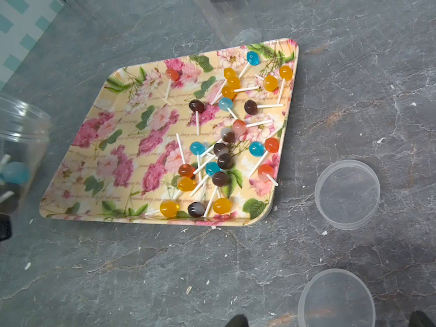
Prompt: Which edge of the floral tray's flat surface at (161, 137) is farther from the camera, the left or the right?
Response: Left.

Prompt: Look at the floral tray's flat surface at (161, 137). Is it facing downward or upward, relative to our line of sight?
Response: Up.

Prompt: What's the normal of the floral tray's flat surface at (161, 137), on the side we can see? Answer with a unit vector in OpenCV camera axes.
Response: (-0.57, -0.48, -0.66)

